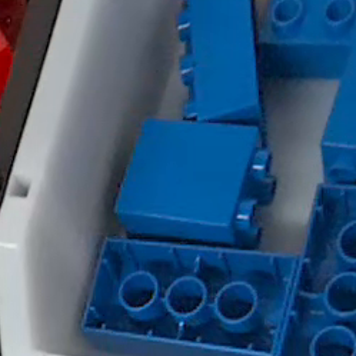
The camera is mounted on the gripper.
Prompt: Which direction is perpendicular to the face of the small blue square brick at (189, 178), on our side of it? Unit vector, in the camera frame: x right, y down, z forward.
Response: (-0.18, -0.47, -0.86)

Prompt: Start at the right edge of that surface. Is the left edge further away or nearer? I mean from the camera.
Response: further away

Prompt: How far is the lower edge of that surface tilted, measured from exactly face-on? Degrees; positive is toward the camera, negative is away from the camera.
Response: 28

